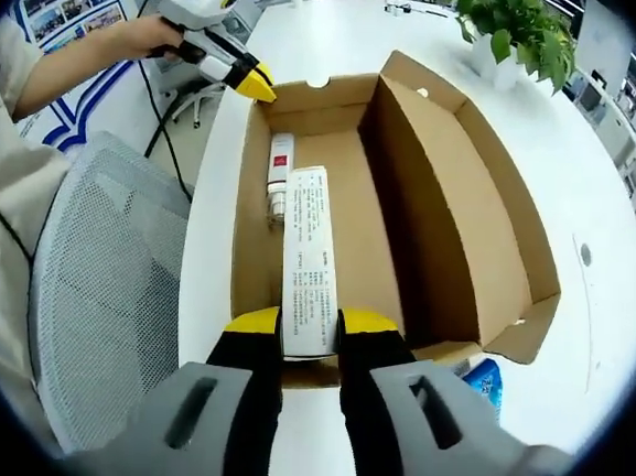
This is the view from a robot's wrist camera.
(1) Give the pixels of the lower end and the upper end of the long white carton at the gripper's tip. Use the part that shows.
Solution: 314,357 and 306,167
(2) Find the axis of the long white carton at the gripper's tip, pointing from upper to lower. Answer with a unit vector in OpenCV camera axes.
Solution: [0.05, 0.92, -0.39]
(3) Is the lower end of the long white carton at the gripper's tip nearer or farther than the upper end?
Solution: nearer
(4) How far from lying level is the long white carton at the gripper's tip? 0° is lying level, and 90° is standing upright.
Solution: 0 degrees
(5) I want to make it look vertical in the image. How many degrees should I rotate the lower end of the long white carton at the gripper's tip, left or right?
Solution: turn it 2 degrees left
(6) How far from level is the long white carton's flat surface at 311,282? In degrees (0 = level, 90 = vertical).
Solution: 4 degrees
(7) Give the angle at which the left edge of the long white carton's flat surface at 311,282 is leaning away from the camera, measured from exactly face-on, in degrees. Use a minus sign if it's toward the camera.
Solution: 3
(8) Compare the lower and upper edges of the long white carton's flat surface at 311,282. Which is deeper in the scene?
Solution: upper
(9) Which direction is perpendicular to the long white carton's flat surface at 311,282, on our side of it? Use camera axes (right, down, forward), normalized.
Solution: [-0.03, -0.41, -0.91]
